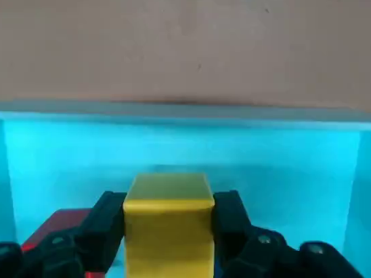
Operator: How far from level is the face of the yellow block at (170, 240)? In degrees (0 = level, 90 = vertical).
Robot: 4 deg.
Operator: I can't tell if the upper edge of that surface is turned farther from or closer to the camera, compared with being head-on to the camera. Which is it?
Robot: Closer.
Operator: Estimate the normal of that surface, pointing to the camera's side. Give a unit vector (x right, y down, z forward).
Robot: (0.03, 0.27, -0.96)
